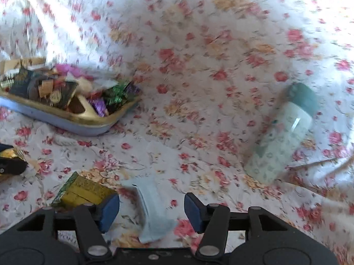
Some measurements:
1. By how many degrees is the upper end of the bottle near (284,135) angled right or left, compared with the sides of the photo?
30 degrees right
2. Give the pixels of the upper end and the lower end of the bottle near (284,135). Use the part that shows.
(308,87) and (254,180)
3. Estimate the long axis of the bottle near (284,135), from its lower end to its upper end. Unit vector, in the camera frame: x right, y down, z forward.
[0.44, -0.85, -0.28]
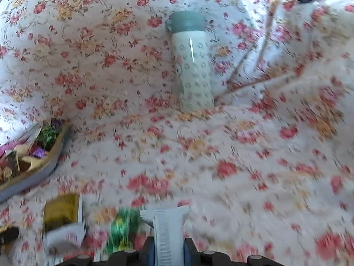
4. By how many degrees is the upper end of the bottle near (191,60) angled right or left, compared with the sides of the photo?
8 degrees left
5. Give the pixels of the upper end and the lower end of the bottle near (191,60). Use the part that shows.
(184,10) and (198,110)
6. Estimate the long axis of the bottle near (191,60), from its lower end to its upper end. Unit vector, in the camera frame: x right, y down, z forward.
[-0.13, -0.94, -0.30]
